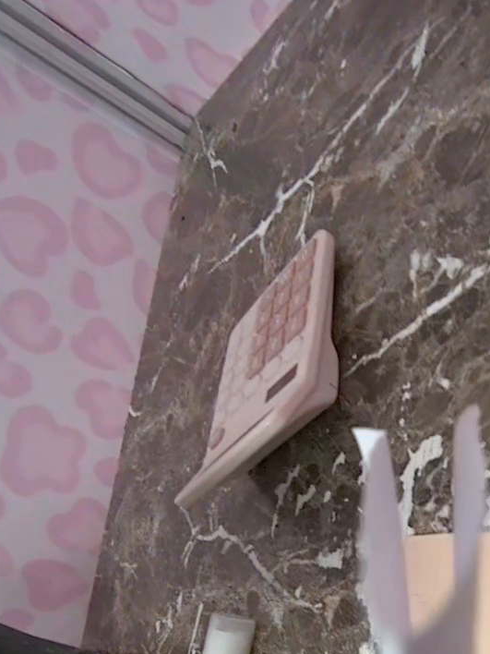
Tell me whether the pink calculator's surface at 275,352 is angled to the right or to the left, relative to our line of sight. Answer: to the left
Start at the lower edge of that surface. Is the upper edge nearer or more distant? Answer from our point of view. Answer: more distant
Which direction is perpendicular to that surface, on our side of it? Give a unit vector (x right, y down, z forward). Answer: x=-0.85, y=-0.45, z=-0.28
